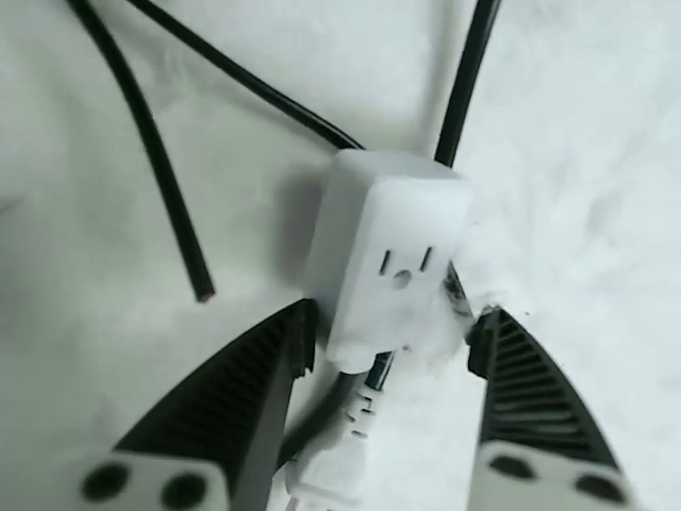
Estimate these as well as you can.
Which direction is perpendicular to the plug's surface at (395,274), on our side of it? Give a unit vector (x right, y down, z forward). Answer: x=0.38, y=0.50, z=-0.78
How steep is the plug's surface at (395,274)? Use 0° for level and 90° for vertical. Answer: 29 deg
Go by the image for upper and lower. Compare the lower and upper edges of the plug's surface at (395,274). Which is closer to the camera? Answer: upper
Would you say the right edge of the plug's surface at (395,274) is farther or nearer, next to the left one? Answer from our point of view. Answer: farther
